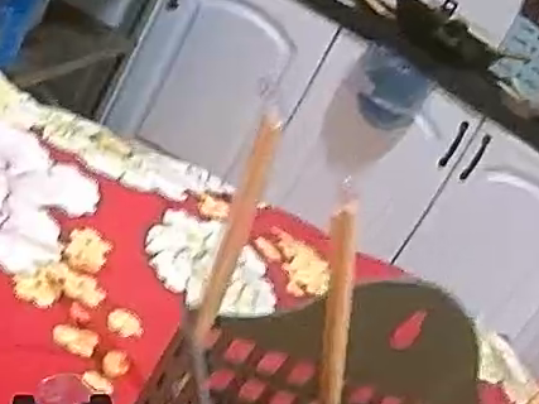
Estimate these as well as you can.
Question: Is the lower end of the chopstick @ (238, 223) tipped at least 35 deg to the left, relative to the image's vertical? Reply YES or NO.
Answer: NO

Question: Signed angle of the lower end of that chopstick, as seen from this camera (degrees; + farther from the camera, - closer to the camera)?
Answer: 16

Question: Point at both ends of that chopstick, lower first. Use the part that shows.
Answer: (198, 336) and (275, 109)

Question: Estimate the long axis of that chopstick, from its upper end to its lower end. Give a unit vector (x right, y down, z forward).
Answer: [-0.32, 0.92, 0.23]

